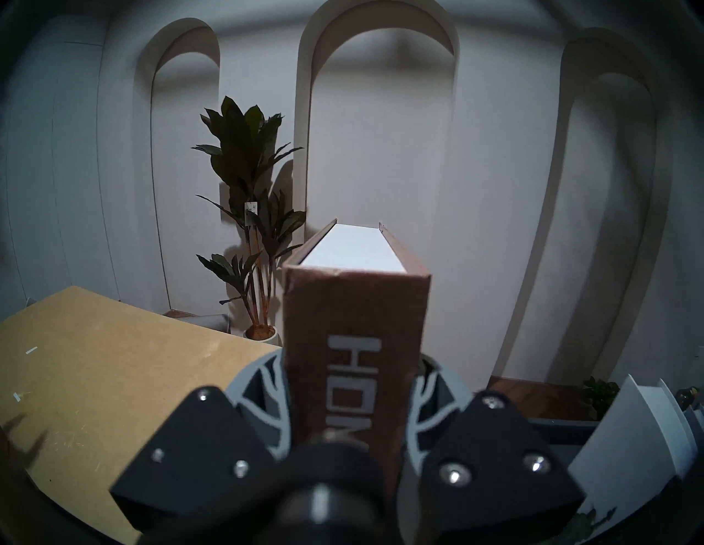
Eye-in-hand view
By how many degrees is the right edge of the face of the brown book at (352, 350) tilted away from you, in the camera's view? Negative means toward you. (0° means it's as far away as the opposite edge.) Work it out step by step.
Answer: Normal (right, down, forward): x=-0.03, y=0.28, z=-0.96
Result: -2
